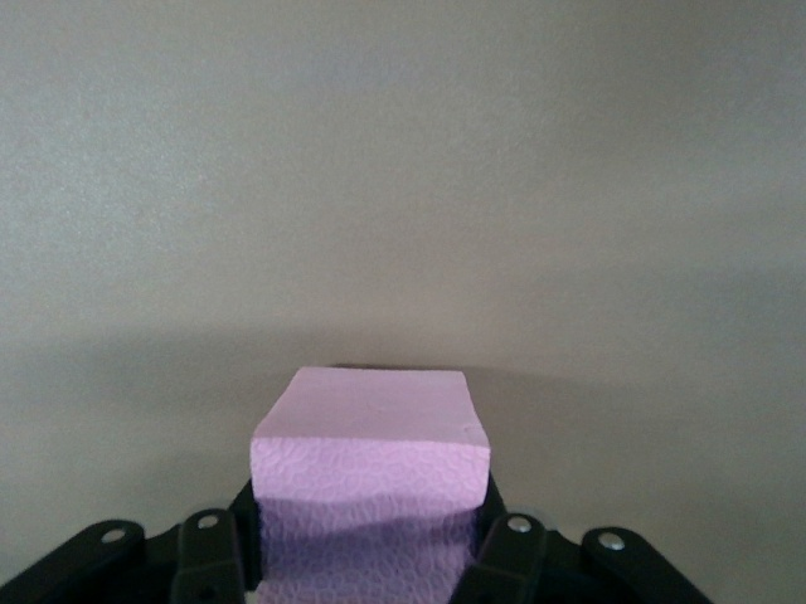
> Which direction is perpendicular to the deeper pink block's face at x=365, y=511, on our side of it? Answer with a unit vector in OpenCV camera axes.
[0.01, 0.11, -0.99]
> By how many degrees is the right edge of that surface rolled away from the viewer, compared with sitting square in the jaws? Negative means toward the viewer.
1
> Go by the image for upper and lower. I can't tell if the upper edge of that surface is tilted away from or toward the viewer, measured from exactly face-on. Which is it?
Toward the viewer
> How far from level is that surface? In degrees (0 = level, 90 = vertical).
3 degrees
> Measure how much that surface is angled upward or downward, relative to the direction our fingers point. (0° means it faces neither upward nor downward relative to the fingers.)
2 degrees downward
